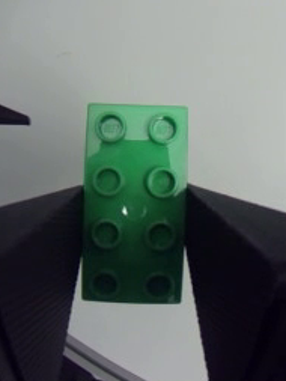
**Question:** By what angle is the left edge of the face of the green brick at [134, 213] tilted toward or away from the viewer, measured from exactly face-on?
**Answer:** 0°

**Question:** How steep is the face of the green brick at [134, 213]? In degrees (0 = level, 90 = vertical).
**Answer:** 25°

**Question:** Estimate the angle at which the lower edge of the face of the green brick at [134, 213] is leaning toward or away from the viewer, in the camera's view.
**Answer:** away from the viewer by 10°

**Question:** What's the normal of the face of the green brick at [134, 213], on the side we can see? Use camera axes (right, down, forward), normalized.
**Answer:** (0.02, 0.10, -0.99)

